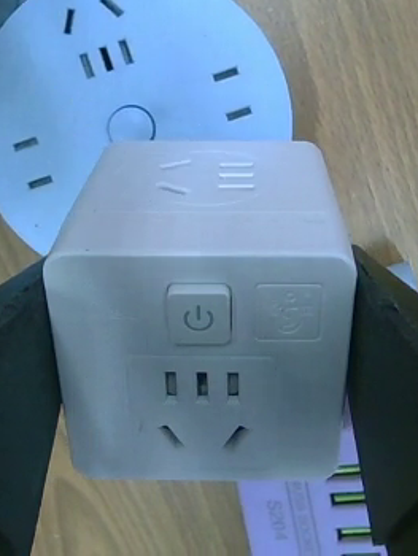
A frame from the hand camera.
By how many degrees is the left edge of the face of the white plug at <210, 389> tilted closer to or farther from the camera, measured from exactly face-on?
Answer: 2 degrees farther
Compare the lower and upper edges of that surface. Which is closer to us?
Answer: upper
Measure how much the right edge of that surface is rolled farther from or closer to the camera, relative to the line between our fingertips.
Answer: 0 degrees
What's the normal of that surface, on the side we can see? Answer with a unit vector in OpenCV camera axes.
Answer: [-0.02, 0.51, -0.86]
